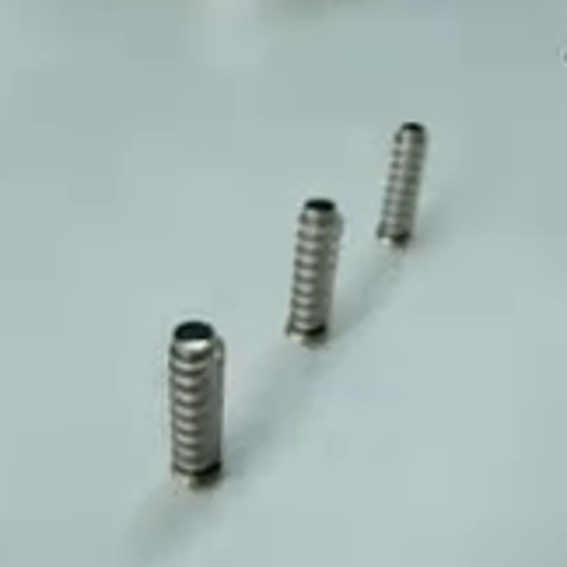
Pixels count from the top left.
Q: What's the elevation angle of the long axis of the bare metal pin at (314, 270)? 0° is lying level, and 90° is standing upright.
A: 89 degrees.
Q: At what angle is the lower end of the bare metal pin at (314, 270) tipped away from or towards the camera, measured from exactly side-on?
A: Away by 38 degrees.
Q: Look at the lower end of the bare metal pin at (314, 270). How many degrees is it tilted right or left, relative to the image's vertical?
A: Left by 7 degrees.
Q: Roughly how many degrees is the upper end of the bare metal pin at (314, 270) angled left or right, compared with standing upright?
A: 0 degrees.
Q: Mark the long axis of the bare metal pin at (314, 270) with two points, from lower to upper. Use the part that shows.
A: (306, 341) and (323, 200)
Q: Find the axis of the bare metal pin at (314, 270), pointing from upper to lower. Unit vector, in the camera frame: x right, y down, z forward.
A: x=-0.07, y=0.78, z=0.62
